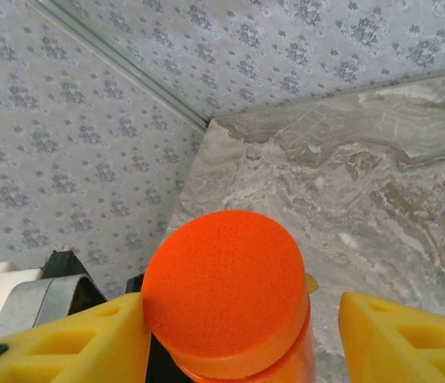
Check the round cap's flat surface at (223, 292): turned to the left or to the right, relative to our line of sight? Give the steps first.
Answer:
Normal (right, down, forward): [-0.20, -0.68, -0.70]
Result: Left.
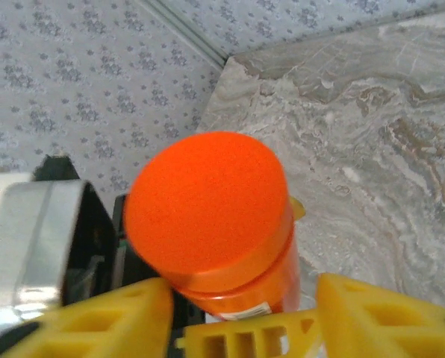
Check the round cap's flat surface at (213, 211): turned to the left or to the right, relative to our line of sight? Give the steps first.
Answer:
Normal (right, down, forward): [-0.16, -0.58, -0.80]
Result: Left.
